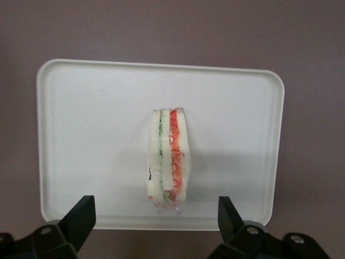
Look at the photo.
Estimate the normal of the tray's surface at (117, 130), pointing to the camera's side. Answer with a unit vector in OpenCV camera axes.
[0.04, 0.10, -0.99]

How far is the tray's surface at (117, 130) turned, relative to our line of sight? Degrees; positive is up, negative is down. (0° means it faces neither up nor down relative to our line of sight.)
-6

